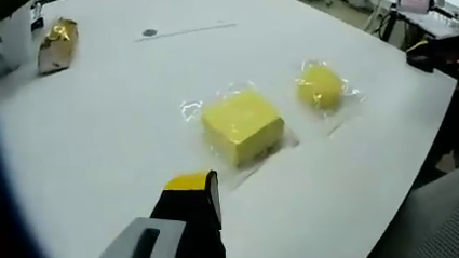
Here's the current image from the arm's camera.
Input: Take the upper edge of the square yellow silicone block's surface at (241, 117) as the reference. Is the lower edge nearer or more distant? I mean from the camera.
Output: nearer
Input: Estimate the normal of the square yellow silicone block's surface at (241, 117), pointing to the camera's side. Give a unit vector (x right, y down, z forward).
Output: (-0.03, -0.69, -0.72)
